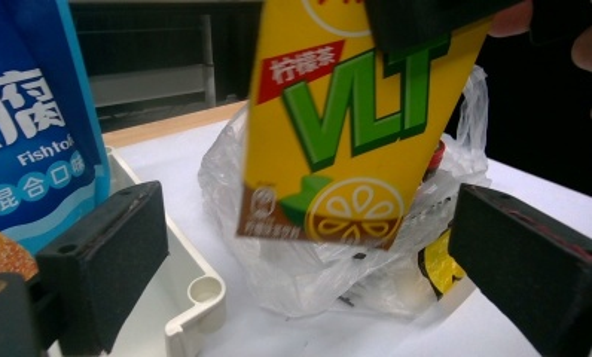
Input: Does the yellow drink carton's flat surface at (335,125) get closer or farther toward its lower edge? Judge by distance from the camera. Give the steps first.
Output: Normal (right, down, forward): (0.08, 0.49, -0.87)
Result: Farther
